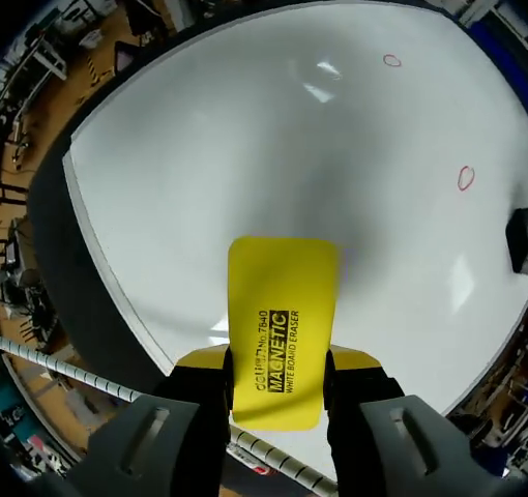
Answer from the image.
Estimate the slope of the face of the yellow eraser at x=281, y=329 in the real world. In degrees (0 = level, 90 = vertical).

4 degrees

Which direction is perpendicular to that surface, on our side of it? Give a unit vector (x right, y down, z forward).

[-0.06, -0.06, -1.00]

